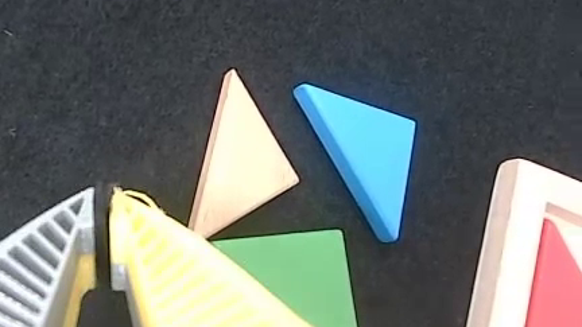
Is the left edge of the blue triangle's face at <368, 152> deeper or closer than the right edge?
closer
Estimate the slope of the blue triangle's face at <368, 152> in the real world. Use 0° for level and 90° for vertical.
3°
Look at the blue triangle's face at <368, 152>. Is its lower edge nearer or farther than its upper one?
nearer
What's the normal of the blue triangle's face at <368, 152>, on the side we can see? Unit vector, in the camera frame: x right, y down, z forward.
[0.34, -0.15, -0.93]
